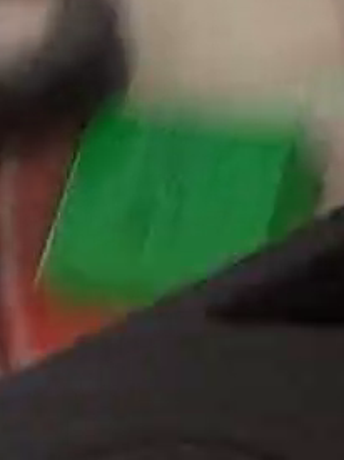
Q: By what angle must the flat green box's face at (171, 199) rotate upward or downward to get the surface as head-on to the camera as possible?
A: Turn it down by 38 degrees.
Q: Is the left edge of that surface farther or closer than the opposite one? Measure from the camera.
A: Farther.
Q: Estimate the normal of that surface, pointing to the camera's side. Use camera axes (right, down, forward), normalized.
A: (-0.26, -0.58, -0.77)
